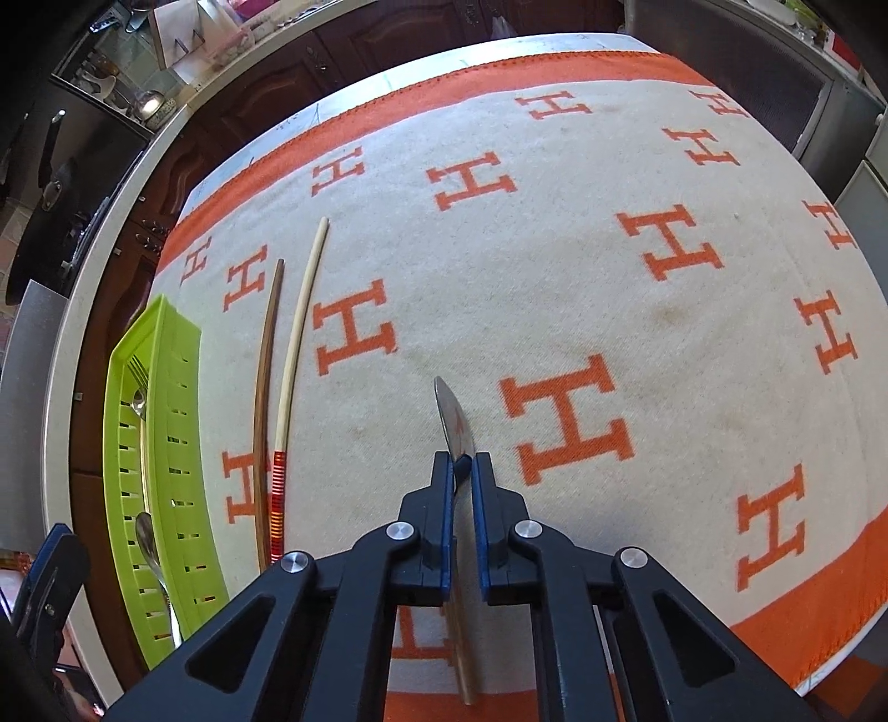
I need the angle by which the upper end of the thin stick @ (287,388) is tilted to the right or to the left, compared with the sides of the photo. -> 8° right
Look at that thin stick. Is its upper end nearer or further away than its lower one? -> Further away
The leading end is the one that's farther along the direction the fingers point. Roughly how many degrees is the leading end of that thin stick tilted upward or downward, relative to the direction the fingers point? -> 60° up
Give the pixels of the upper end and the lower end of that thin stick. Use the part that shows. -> (326,217) and (278,563)
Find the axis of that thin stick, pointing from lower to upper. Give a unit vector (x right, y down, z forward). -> [0.04, -0.95, 0.31]
